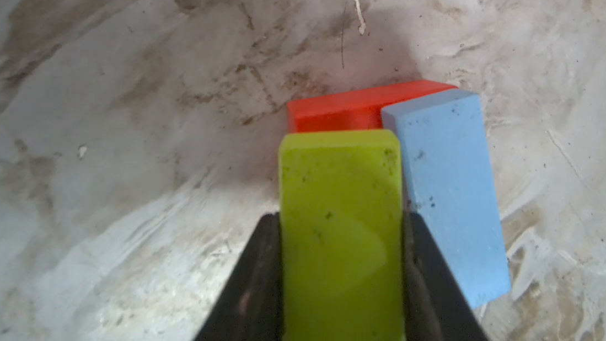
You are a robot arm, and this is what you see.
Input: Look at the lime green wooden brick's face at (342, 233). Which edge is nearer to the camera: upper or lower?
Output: upper
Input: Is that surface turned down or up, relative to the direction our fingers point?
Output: up
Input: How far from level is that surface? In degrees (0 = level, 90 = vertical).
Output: 18 deg
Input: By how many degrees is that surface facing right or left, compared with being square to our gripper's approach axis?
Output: left by 4 deg
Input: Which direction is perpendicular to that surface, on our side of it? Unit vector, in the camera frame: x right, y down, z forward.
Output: (-0.16, 0.18, -0.97)
